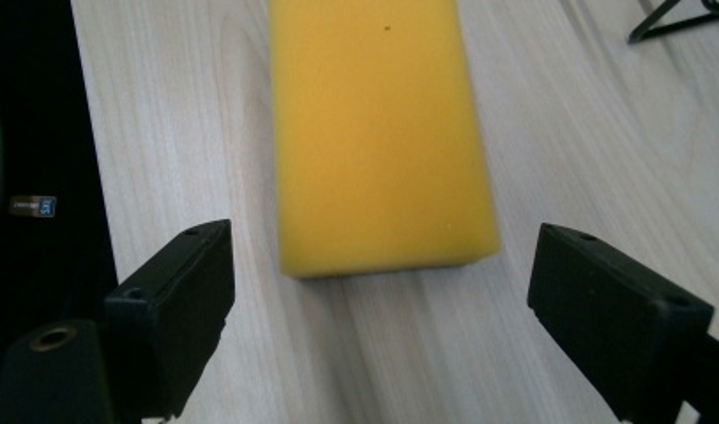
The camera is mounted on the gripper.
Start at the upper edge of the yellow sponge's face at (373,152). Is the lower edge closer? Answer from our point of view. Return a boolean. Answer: true
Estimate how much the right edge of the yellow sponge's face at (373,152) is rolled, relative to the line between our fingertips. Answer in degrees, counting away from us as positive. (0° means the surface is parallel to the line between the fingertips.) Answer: -1
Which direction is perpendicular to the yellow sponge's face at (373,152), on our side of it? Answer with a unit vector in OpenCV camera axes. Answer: (0.03, -0.22, -0.98)
